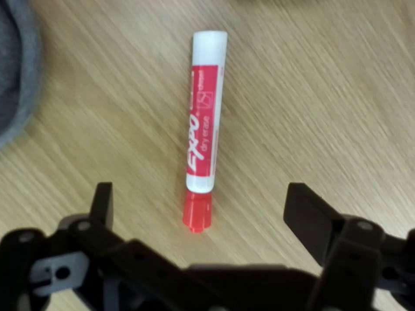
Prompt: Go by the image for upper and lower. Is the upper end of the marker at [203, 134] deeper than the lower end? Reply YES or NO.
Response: NO

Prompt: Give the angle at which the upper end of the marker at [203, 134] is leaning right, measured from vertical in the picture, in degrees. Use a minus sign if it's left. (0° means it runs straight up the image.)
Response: 5

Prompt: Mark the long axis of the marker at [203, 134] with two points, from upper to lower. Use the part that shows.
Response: [212, 30] and [195, 232]

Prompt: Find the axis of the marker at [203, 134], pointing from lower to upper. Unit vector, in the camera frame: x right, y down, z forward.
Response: [0.08, -0.96, -0.26]

